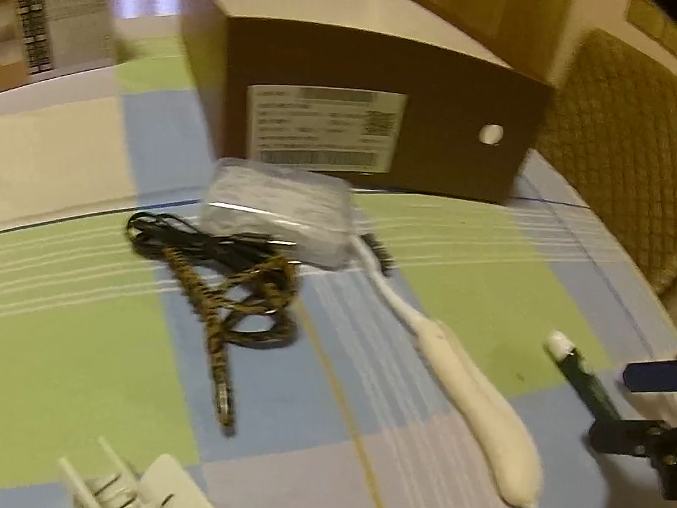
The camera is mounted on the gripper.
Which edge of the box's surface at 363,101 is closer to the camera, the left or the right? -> left
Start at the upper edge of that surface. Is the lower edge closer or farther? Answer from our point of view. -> farther
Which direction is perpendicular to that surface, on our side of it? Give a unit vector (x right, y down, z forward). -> (0.27, 0.69, -0.67)
